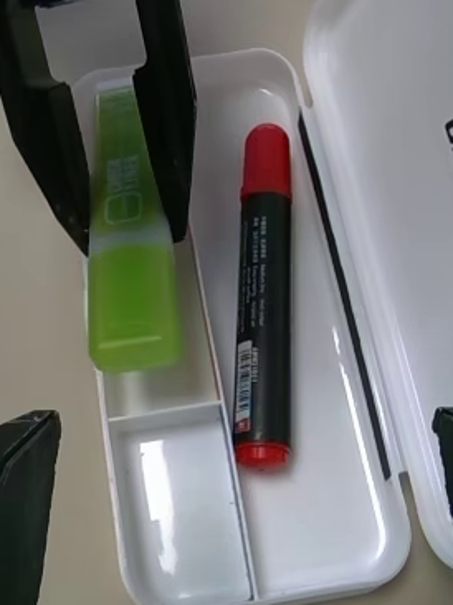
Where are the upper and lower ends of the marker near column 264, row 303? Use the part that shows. column 268, row 124 and column 260, row 470
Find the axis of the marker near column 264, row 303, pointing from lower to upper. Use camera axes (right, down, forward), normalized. x=0.04, y=-0.91, z=0.42
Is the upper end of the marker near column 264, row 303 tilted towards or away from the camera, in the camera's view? away from the camera
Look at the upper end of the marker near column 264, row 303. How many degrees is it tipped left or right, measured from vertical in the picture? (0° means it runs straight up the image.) 1 deg right
